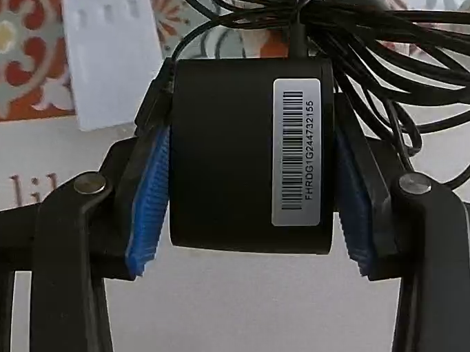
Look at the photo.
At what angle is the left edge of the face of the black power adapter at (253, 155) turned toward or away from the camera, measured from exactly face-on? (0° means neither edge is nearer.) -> 3° away
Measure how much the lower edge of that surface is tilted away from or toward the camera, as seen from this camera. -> 1° away
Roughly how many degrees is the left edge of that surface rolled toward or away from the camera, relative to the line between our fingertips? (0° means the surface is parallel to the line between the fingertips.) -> 4° away
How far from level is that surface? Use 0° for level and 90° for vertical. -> 11°
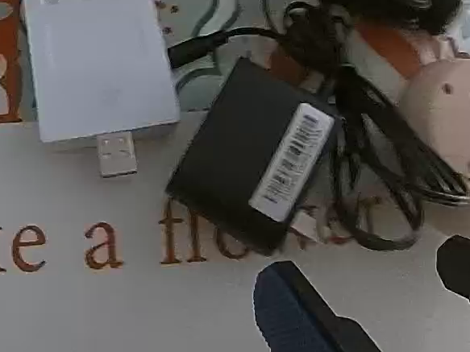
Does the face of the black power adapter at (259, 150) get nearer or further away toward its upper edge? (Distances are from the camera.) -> Further away
